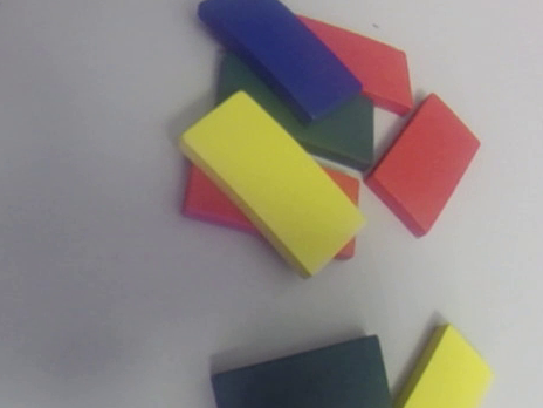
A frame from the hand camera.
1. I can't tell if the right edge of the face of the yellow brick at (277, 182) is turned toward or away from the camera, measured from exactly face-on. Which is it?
away
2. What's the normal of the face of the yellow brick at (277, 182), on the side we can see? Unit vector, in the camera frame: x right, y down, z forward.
(0.29, -0.32, -0.90)
